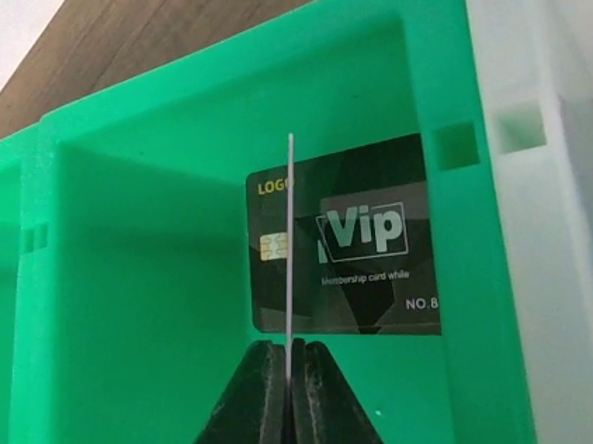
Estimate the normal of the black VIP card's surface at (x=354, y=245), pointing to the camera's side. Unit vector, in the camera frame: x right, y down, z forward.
[-0.56, -0.05, -0.83]
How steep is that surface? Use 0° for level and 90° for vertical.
3 degrees
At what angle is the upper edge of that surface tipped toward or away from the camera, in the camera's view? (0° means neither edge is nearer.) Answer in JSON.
{"direction": "away", "degrees": 1}
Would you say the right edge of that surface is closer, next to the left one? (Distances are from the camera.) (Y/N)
Y
